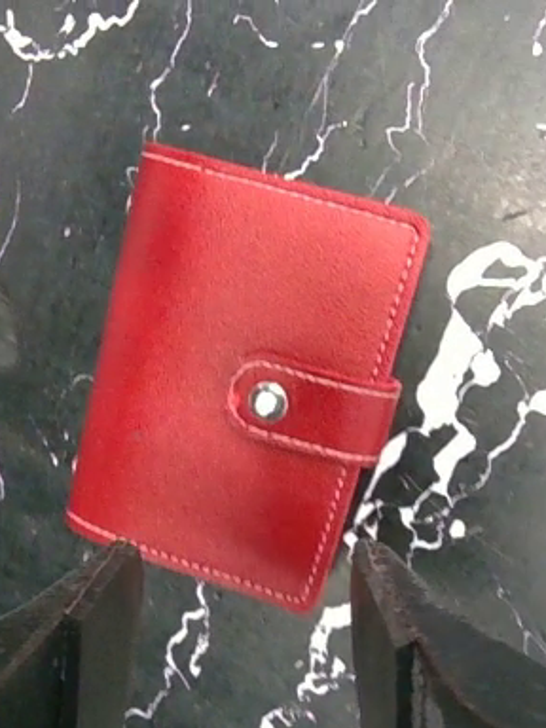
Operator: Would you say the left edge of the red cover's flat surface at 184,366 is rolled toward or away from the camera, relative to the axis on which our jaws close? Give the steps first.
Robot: Normal (right, down, forward): (-0.23, 0.09, -0.97)
Line between the fingertips: (1.00, -0.01, 0.00)
Result: away
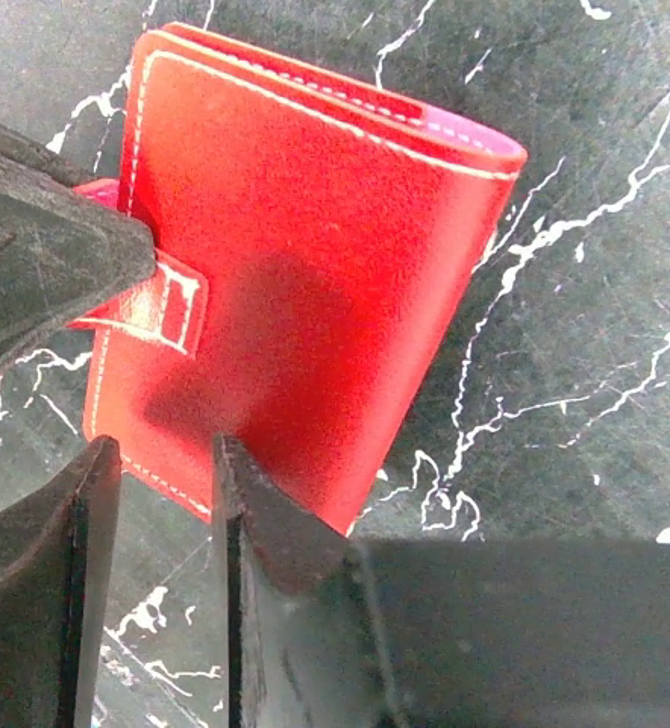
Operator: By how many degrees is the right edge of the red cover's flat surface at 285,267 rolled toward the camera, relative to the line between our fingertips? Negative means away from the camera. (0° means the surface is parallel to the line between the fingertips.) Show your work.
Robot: Normal (right, down, forward): (-0.40, 0.36, -0.84)
Line between the fingertips: (0.98, 0.00, 0.22)
Result: 35
